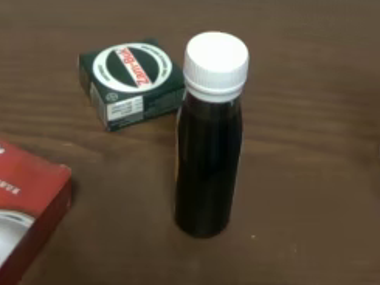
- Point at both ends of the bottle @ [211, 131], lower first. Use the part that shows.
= [202, 237] and [219, 32]
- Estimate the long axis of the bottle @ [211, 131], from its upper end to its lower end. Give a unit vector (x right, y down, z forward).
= [-0.05, 0.78, 0.62]
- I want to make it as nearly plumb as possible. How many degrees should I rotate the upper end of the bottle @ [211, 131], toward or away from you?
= turn it 7 deg toward me
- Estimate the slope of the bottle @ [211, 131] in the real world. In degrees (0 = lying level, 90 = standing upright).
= 82 deg
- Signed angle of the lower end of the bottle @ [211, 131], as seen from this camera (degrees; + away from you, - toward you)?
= 38
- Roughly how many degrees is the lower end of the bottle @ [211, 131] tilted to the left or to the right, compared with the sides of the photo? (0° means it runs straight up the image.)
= 5 deg to the left
